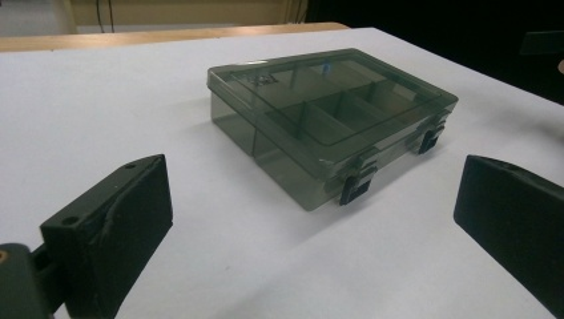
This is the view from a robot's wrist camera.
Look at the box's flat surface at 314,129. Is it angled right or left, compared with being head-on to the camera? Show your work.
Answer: Normal (right, down, forward): (0.17, -0.78, -0.60)
Result: right
